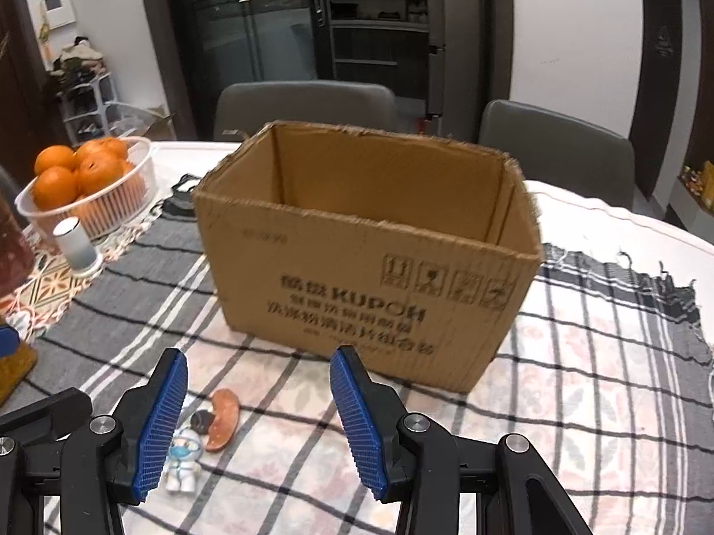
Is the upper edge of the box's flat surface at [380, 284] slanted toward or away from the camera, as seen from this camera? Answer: Toward.
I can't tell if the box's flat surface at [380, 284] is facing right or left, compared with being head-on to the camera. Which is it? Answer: Left.
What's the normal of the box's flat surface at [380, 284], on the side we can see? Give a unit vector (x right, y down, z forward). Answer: (-0.26, 0.65, -0.71)
